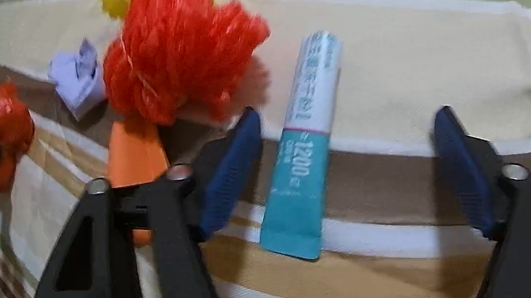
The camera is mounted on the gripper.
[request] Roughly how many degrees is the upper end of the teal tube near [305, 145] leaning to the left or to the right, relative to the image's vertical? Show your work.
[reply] Ends: upper [325, 32]; lower [288, 257]
Result: 9° to the right.
